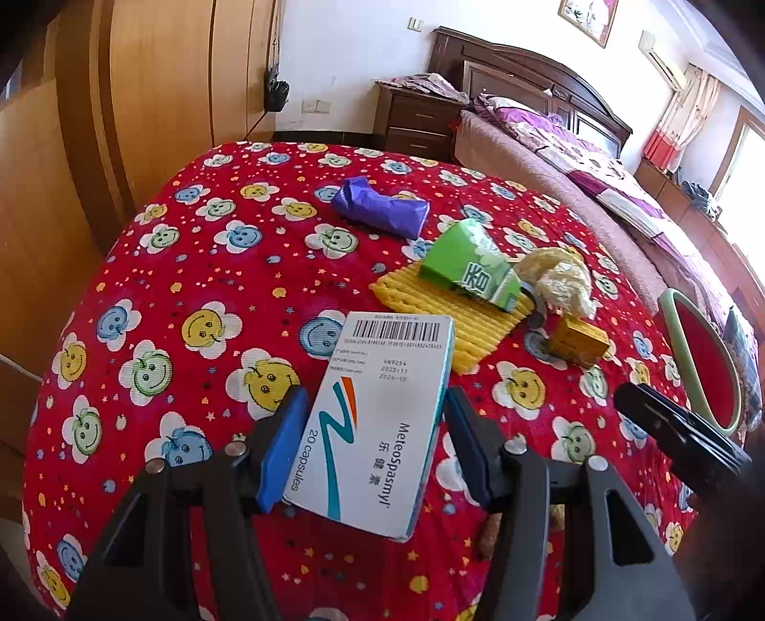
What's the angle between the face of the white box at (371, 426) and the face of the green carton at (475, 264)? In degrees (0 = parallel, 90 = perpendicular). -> 41°
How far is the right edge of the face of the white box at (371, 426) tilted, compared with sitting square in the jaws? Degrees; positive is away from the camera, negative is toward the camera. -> -17
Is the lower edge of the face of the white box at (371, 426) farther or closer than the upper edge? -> Closer
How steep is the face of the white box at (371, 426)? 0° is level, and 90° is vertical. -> 26°
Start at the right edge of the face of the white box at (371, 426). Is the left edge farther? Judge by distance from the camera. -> Yes
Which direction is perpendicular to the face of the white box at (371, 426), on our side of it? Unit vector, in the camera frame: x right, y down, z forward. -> x=-0.27, y=-0.62, z=-0.73
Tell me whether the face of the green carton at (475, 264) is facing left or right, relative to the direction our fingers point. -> Right
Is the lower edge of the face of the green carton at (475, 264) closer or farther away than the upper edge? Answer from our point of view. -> Closer
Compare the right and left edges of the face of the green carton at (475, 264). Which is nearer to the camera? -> Left
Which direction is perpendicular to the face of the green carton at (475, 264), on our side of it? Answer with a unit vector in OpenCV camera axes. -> x=0.17, y=-0.14, z=-0.98
